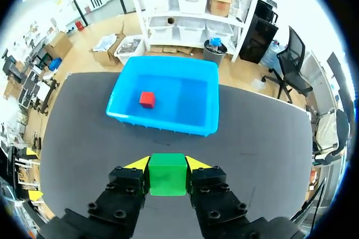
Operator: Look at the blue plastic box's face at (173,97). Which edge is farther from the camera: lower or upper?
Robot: upper
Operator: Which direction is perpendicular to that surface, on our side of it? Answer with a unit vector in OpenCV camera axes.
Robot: [-0.02, -0.29, -0.96]
